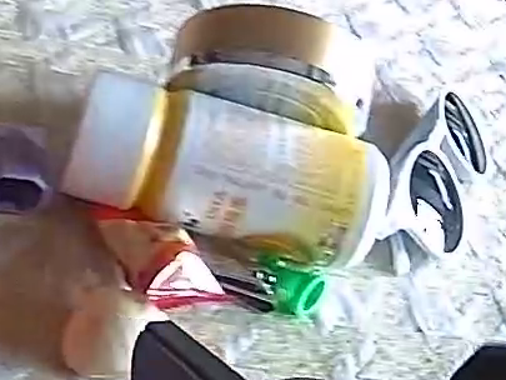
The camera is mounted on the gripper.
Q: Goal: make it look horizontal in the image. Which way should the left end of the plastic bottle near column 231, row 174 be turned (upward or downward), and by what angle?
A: Turn it 18 degrees down
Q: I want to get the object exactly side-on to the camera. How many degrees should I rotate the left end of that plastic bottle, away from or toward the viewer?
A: Turn it 10 degrees away from the viewer
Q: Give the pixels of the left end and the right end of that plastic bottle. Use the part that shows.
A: column 79, row 124 and column 382, row 224
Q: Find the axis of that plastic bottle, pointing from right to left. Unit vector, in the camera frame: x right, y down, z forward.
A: x=-0.93, y=-0.30, z=-0.19
